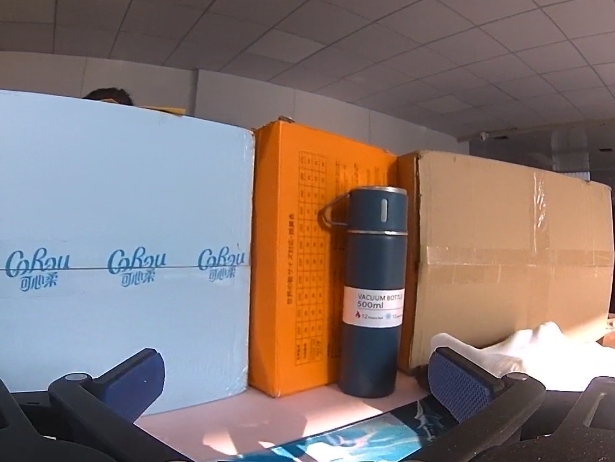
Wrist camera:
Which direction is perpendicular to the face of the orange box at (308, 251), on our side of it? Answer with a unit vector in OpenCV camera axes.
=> x=0.65, y=-0.02, z=-0.76
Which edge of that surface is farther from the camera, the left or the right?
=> The right edge
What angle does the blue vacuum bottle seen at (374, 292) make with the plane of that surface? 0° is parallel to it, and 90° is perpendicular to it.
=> 2 deg
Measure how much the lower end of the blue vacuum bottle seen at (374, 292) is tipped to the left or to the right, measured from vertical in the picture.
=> To the left by 4 deg
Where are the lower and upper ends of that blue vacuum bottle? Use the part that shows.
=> (365, 397) and (379, 186)
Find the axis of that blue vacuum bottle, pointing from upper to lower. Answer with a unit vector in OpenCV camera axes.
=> x=-0.05, y=1.00, z=-0.02
